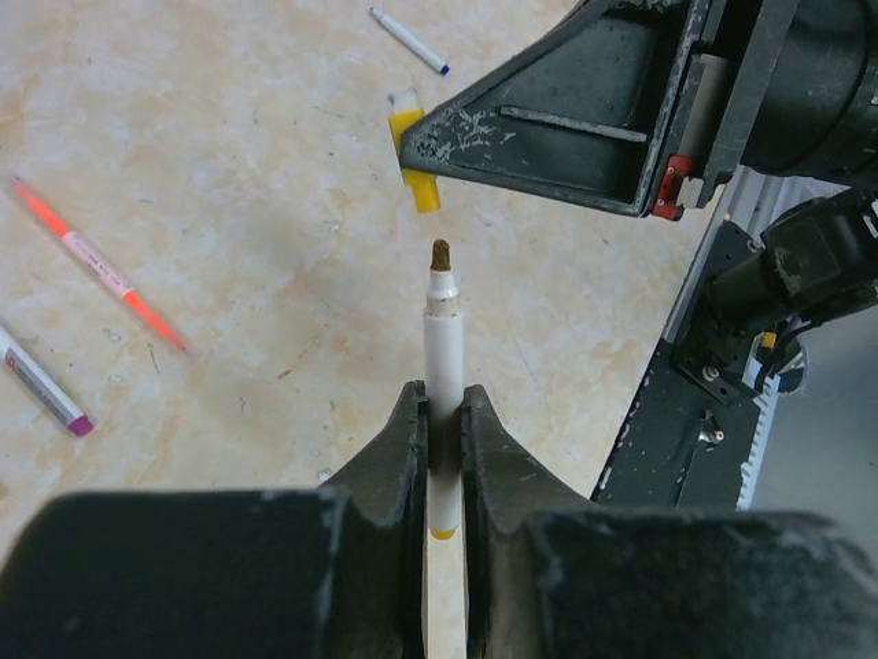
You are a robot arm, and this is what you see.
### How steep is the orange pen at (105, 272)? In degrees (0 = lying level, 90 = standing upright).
1°

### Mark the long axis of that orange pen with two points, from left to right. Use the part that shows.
(11, 180) and (184, 350)

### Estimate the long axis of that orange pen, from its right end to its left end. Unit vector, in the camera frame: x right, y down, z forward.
x=-0.71, y=-0.71, z=-0.03

